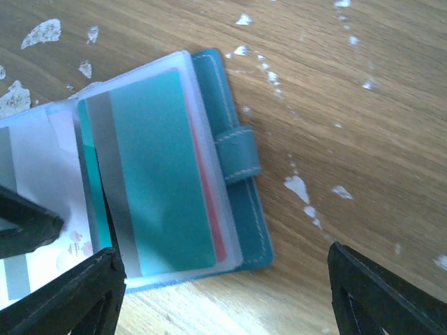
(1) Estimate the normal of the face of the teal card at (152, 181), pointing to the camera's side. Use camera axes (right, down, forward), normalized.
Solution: (-0.23, -0.04, -0.97)
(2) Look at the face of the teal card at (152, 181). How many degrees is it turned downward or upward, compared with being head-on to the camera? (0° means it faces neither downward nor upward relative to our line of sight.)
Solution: 0 degrees
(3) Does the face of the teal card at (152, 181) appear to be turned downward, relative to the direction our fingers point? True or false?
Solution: false
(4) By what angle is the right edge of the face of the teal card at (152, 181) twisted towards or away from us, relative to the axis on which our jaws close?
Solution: 13 degrees towards us
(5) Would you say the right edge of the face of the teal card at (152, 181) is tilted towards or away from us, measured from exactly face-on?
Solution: towards us
